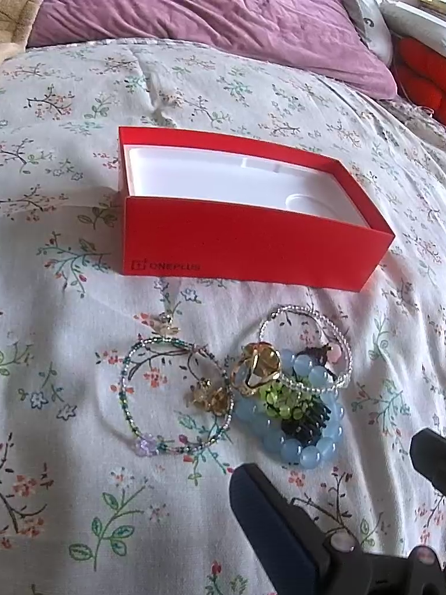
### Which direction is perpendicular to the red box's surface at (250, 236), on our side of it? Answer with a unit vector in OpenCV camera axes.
x=0.18, y=0.77, z=-0.62

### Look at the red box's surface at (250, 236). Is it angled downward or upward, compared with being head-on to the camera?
Down.

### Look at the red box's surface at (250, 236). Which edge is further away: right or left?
Right.

